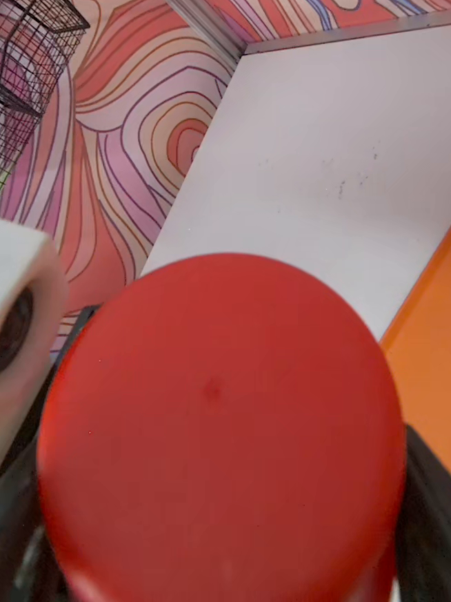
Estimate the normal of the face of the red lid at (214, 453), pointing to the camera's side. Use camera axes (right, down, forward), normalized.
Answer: x=-0.01, y=-0.44, z=-0.90
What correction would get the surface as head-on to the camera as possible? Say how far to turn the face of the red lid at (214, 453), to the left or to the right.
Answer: turn it 2° to the right
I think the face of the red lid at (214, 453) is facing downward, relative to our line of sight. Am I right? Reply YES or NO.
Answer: NO
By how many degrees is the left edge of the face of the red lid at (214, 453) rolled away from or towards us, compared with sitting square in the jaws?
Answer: 0°
